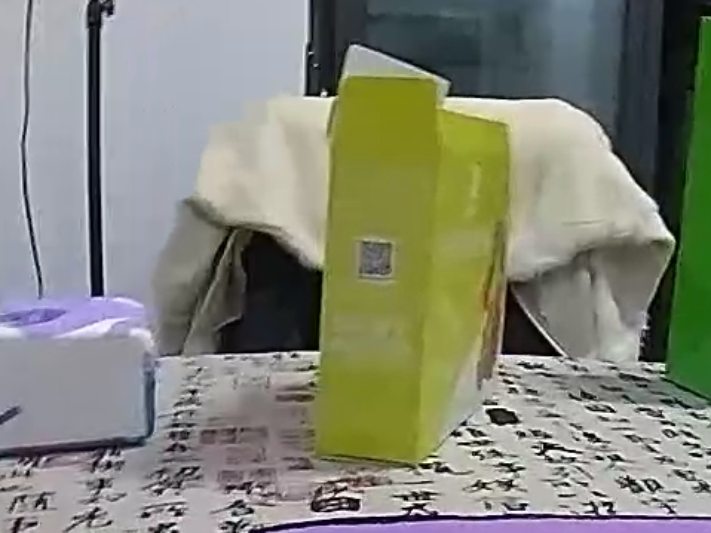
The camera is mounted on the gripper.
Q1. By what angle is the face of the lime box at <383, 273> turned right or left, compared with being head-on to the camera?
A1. left by 15 degrees

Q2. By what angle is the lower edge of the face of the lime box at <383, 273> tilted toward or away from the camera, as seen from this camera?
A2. away from the camera by 5 degrees

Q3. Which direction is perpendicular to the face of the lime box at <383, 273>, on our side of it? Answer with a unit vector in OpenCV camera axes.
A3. [-0.28, 0.08, -0.96]

